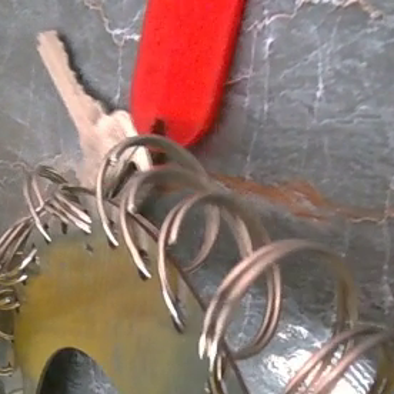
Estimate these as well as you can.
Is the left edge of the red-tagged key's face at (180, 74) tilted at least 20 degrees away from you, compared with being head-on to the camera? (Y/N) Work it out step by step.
Normal (right, down, forward): [-0.66, -0.09, -0.74]
Result: Y

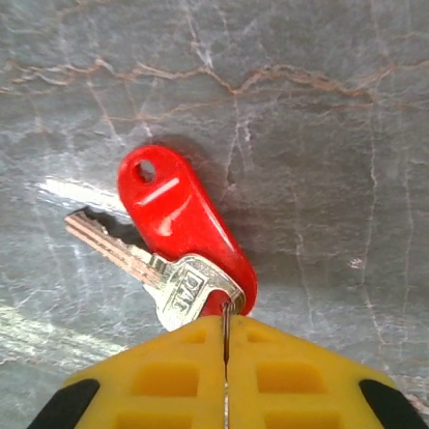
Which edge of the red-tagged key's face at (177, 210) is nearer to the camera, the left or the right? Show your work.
Normal (right, down, forward): [-0.22, 0.26, -0.94]
Result: the right edge

